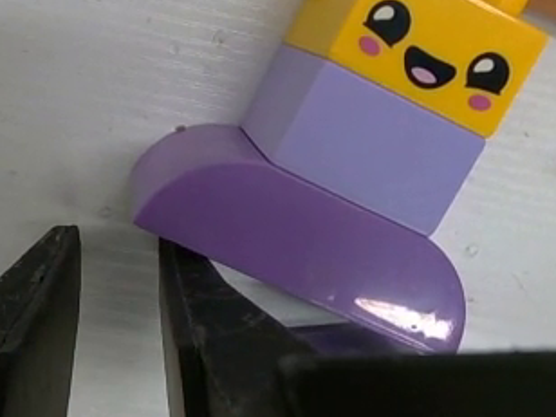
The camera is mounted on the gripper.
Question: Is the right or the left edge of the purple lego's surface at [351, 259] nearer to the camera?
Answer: left

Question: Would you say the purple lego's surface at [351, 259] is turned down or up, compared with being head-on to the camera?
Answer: down

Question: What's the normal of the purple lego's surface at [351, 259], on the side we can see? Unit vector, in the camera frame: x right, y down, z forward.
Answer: [0.18, 0.31, -0.93]

